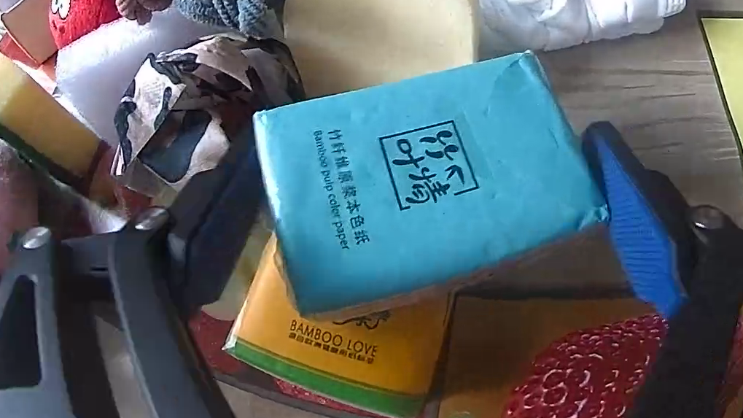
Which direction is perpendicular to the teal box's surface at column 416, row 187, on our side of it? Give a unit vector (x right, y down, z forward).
(-0.04, -0.22, -0.97)
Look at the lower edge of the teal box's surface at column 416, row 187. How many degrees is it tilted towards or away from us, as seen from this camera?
towards by 16°
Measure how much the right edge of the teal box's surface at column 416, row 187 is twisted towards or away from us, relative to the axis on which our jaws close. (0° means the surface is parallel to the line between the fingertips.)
away by 4°
